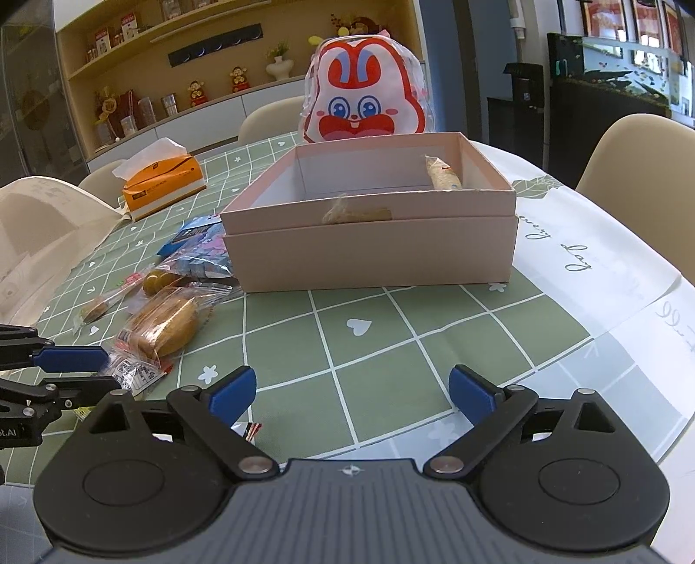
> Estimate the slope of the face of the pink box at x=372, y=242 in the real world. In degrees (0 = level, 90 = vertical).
85 deg
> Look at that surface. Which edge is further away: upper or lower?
the lower edge
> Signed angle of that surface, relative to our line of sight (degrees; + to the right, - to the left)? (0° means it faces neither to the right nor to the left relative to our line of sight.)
-5
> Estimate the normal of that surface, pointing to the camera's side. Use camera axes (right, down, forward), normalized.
(-0.14, 0.55, -0.82)
